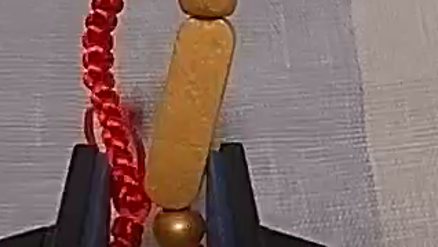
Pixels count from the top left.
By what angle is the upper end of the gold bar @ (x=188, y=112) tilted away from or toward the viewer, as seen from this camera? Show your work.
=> Ends: upper (x=214, y=17); lower (x=162, y=207)
Axis, lower to upper (right, down, forward): [0.26, -0.97, 0.01]
Result: away by 1 degree
